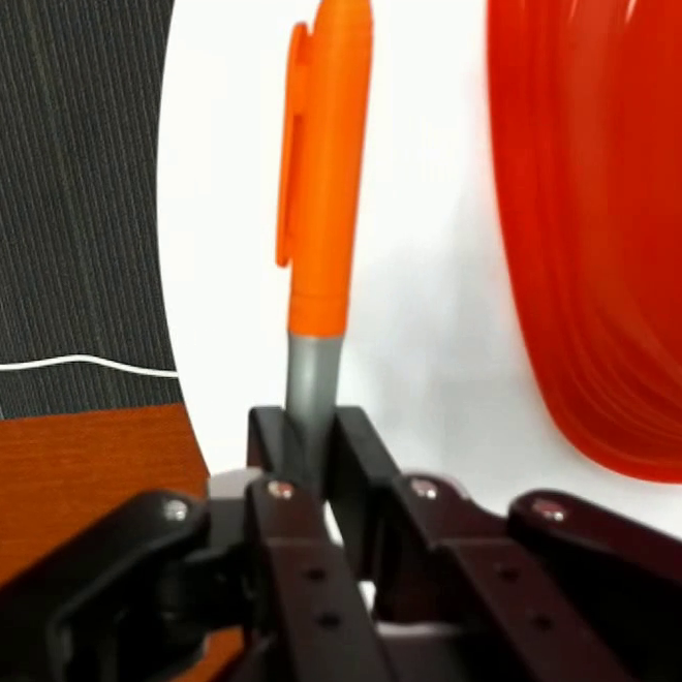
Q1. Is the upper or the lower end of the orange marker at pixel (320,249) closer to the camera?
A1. upper

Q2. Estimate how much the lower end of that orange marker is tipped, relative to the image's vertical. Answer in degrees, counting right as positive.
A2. -3

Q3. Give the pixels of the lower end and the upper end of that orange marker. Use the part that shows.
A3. (307,474) and (335,0)

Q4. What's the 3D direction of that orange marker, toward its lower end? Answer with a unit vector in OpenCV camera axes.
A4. [-0.06, 0.97, 0.25]

